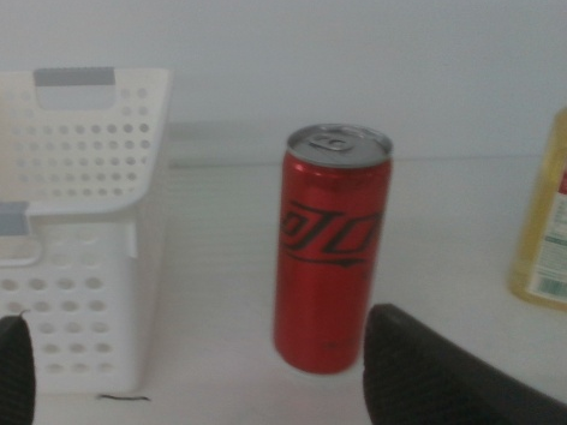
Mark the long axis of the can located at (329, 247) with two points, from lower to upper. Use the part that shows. (315, 373) and (343, 124)
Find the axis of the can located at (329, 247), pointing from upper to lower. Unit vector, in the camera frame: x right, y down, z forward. x=-0.05, y=0.84, z=0.54
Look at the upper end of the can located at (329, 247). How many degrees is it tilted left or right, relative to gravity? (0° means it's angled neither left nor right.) right by 1°
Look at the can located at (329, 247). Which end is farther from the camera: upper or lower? lower
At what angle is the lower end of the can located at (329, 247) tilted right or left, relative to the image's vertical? left by 7°
